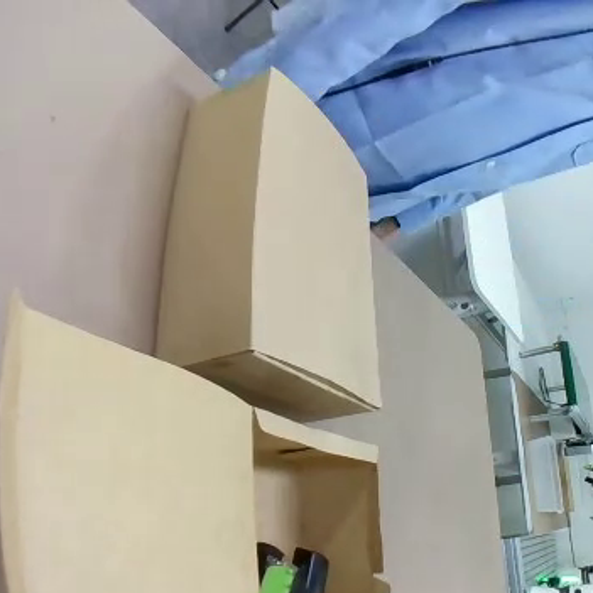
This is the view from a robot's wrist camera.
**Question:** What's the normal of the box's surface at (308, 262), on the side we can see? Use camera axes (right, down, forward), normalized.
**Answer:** [0.84, -0.22, -0.50]

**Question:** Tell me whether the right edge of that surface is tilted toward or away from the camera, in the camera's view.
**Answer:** away

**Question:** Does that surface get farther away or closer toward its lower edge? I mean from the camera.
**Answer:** closer

